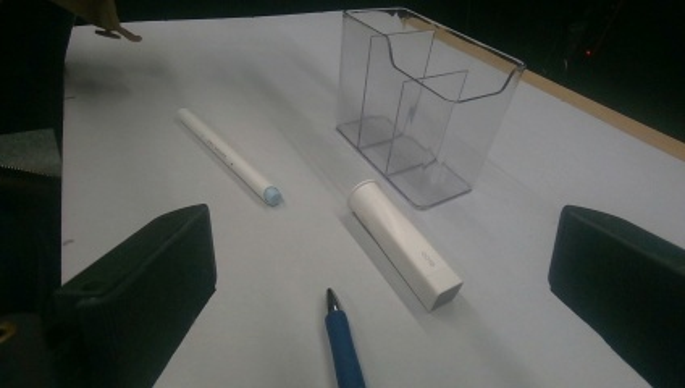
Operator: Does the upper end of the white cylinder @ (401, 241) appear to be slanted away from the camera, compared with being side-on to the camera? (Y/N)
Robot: Y
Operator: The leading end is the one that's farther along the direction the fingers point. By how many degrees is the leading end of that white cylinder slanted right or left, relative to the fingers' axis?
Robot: 34 degrees left
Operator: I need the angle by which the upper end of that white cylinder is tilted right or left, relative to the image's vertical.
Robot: 39 degrees left
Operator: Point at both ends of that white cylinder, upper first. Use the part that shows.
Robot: (356, 185) and (449, 301)
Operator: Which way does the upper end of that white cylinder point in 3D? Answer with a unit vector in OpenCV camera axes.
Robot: [-0.49, -0.66, 0.57]
